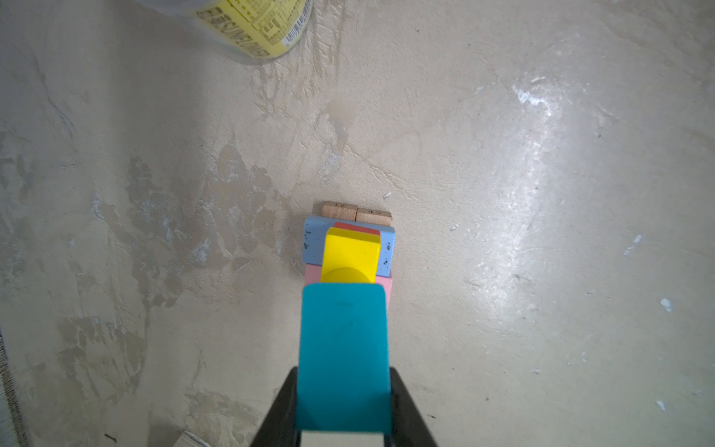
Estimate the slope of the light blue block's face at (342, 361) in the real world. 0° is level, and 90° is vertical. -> 39 deg.
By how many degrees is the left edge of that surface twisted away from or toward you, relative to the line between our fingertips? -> 2 deg away.
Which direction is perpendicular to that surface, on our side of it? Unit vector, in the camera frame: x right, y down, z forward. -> [0.03, -0.41, -0.91]
